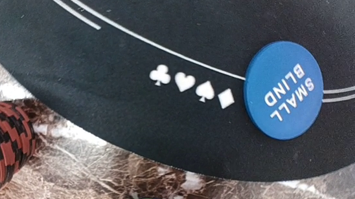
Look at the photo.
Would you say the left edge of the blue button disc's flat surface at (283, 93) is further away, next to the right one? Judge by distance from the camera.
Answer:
No.
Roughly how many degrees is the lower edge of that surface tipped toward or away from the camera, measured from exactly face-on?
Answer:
5° away from the camera.
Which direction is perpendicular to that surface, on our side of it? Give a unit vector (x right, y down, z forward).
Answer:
x=0.08, y=0.09, z=-0.99
